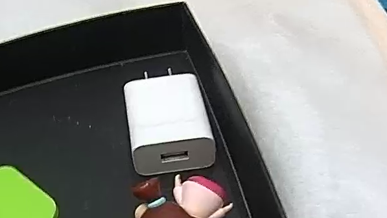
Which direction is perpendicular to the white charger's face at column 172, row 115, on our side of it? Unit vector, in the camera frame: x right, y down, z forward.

(-0.04, -0.72, -0.69)

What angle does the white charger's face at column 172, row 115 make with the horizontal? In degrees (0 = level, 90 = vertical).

0°

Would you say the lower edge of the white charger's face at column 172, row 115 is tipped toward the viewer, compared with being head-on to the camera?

yep

